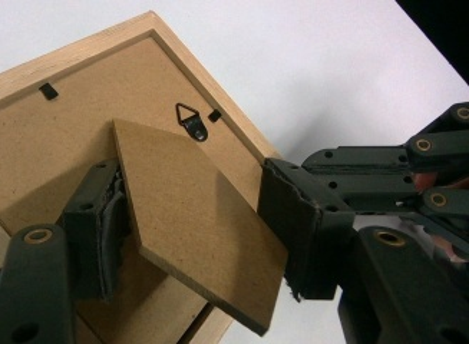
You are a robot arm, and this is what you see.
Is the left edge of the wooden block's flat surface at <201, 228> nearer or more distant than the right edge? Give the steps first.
Normal (right, down, forward): [0.42, -0.83, -0.38]
Result: Nearer

